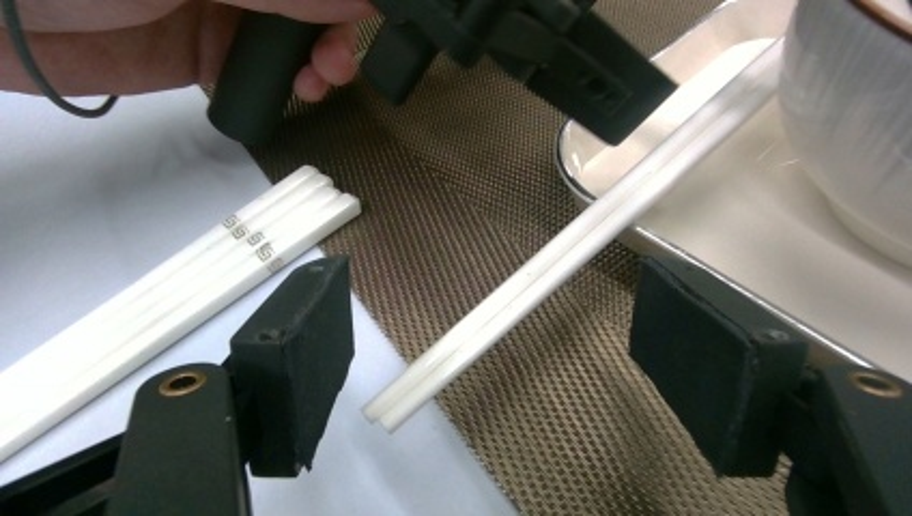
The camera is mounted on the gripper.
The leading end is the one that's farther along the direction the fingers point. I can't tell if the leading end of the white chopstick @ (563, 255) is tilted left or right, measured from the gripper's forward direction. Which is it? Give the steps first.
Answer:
Ends: right (793, 51); left (373, 424)
Axis, left to right (right, down, forward): [0.74, -0.59, 0.32]
Fingers: [-0.01, -0.31, 0.95]
Result: Right.
